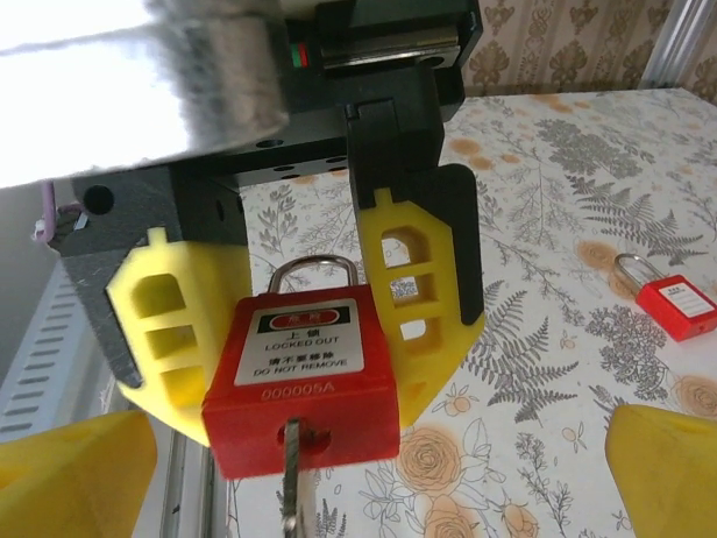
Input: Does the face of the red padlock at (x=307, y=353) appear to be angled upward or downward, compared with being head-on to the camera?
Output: Up.
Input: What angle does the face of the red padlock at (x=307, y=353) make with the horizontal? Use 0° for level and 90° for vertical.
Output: 17 degrees.
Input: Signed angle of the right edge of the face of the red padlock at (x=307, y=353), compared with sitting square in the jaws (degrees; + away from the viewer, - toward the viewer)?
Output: -4
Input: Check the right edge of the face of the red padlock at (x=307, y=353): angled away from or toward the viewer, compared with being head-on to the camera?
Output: Toward.
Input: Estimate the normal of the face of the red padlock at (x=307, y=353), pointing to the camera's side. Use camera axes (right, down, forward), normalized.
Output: [-0.10, -0.88, -0.46]
